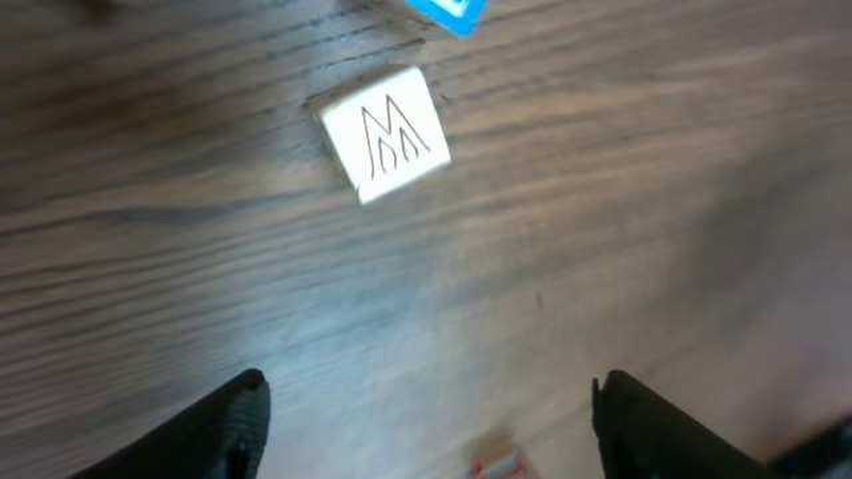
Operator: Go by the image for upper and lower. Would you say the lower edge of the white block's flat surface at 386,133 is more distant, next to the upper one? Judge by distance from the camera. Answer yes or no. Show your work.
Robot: Normal (right, down, forward): (0.34, 0.36, -0.87)
Result: Yes
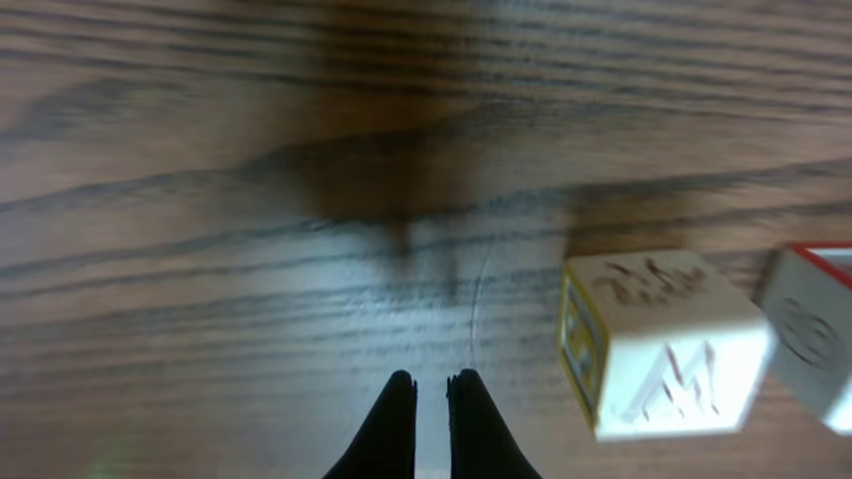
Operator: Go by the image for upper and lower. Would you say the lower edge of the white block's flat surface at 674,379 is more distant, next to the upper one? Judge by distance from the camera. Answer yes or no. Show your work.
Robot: Normal (right, down, forward): (0.01, 0.42, -0.91)
Result: Yes
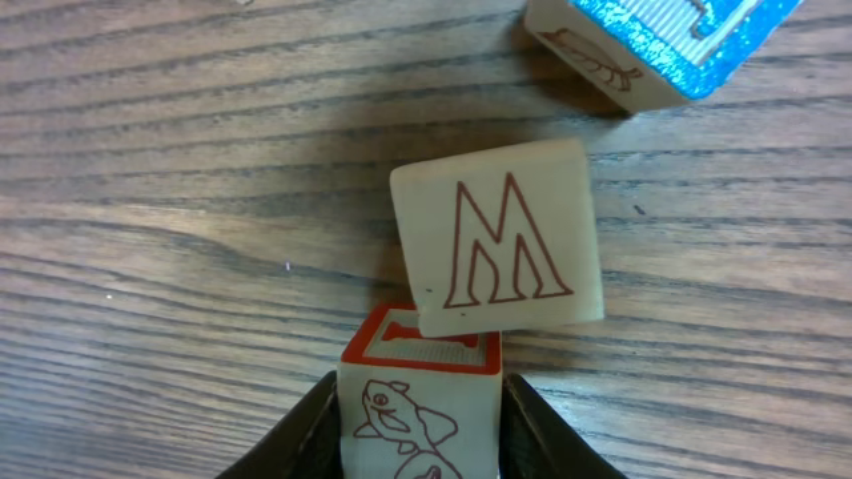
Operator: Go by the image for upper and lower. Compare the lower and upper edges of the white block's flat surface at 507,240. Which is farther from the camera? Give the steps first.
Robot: Normal (right, down, forward): (-0.18, 0.21, -0.96)
Result: The lower edge
